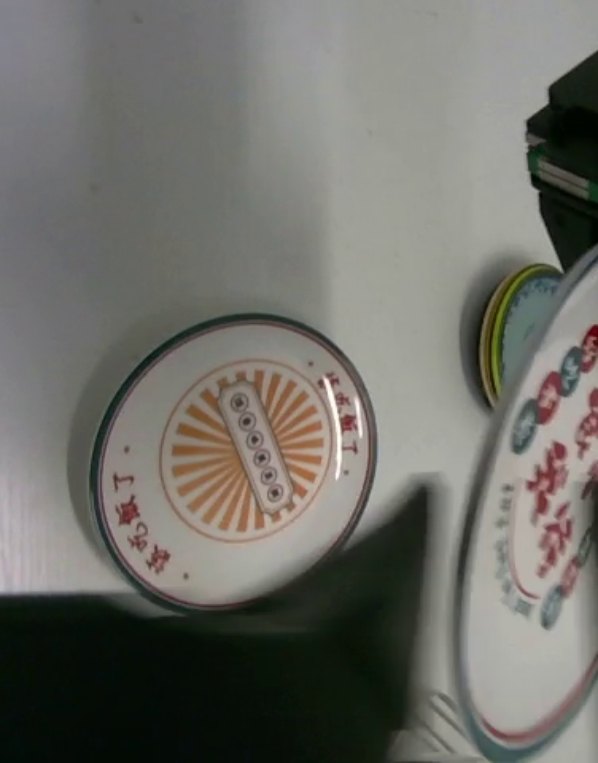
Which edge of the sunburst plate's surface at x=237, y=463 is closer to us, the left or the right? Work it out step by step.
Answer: Normal (right, down, forward): (0.56, 0.06, -0.83)
Result: left
